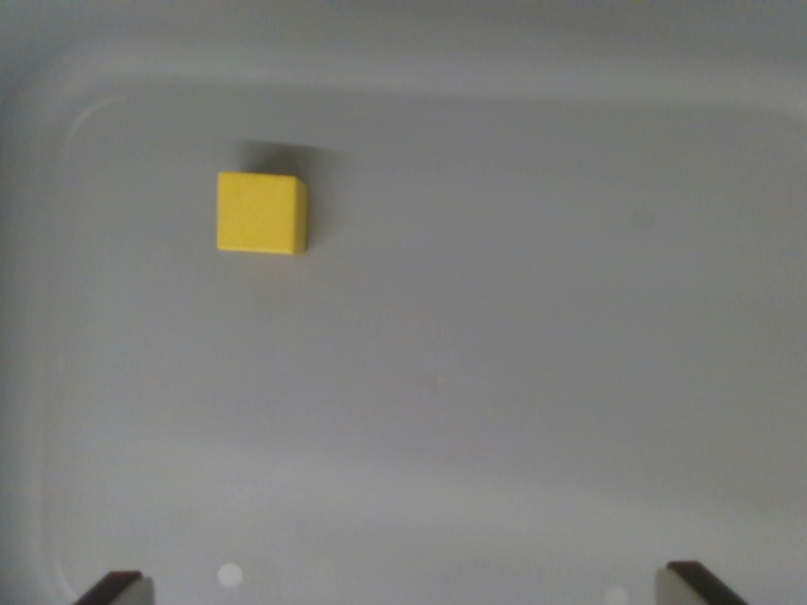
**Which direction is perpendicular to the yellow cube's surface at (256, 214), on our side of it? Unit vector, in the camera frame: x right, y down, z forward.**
(-0.01, 0.04, -1.00)

